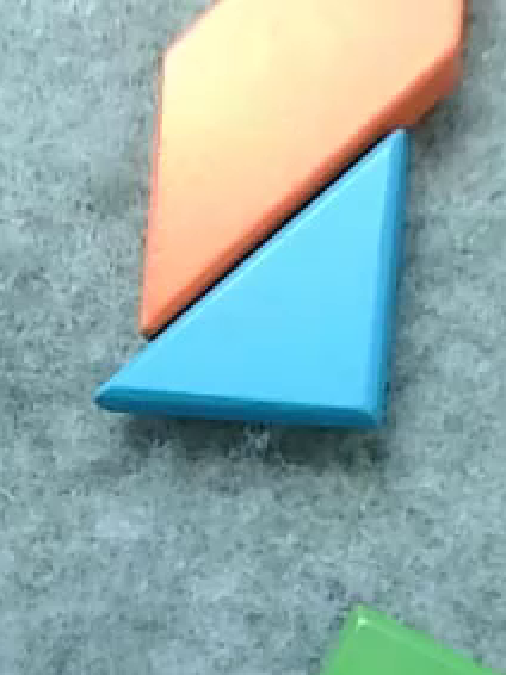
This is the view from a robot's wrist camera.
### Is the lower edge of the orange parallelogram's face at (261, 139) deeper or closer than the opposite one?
closer

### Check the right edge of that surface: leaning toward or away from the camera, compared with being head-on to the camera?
toward

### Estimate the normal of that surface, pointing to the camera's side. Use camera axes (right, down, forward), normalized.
x=-0.16, y=-0.23, z=-0.96

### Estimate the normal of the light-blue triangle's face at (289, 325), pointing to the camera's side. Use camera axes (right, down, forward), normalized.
x=-0.15, y=-0.31, z=-0.94

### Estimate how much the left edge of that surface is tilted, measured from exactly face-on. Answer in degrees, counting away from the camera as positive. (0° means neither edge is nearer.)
7

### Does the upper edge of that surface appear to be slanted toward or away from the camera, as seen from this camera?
away

